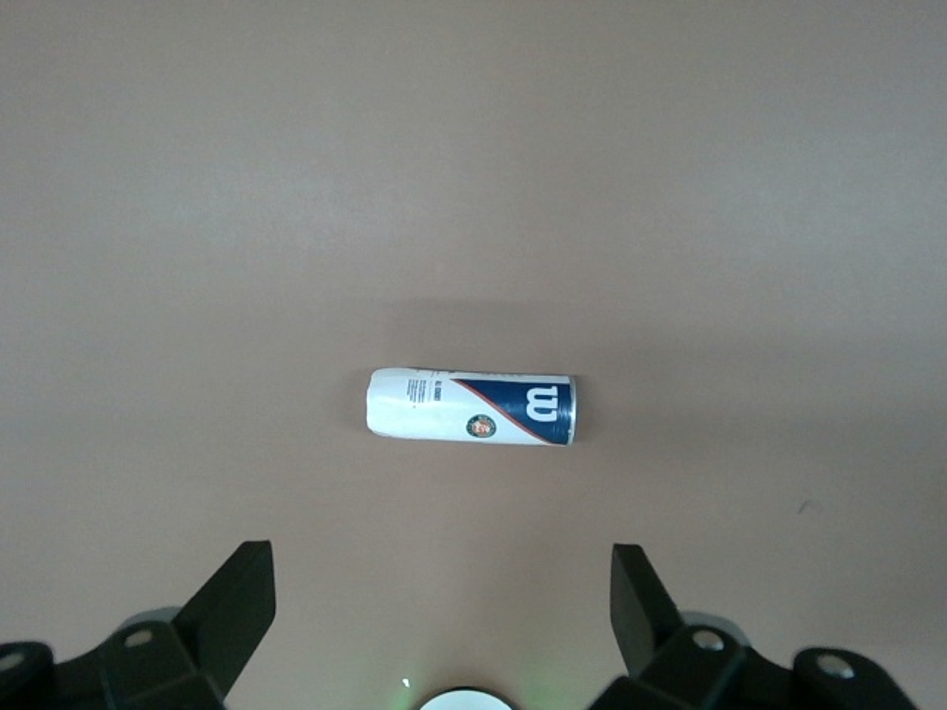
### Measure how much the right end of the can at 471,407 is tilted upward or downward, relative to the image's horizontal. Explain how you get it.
Ends: right 575,414; left 366,400
Result: Downward by 4°

